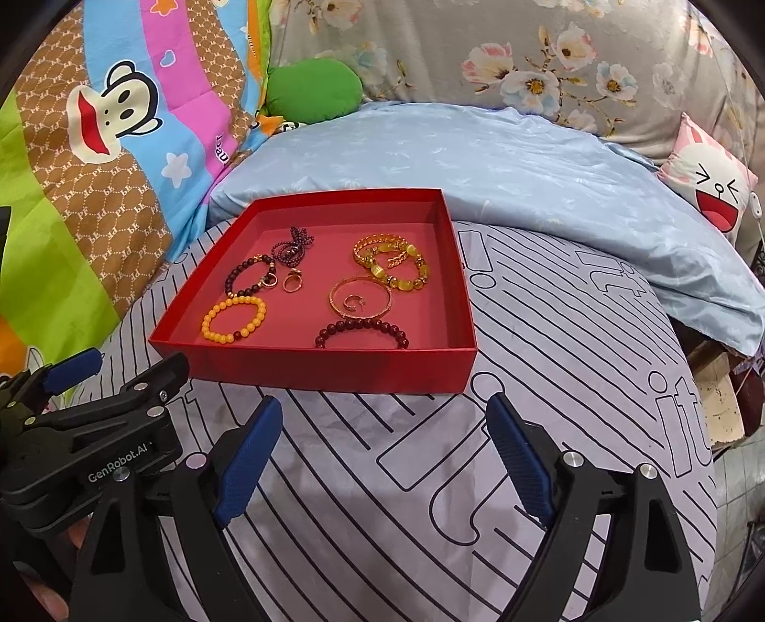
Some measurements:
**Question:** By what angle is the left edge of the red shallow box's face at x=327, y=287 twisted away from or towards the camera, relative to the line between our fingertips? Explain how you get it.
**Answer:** Normal (right, down, forward): (-0.05, -0.70, -0.71)
Line between the fingertips: (1.00, 0.00, 0.00)
Result: 3 deg away from the camera.

